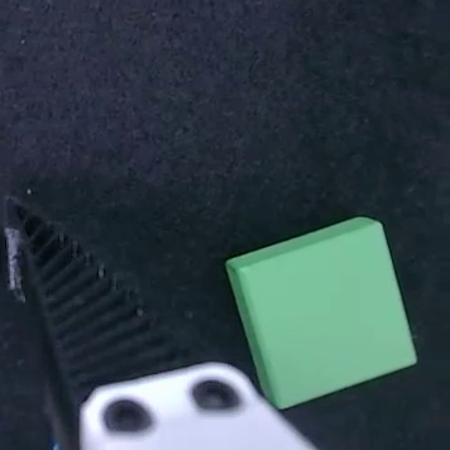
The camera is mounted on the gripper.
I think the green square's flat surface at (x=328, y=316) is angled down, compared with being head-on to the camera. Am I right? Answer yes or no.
Yes
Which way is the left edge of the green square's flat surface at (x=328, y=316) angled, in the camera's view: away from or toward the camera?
Toward
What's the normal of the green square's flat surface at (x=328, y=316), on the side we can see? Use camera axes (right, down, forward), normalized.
(0.36, 0.16, -0.92)
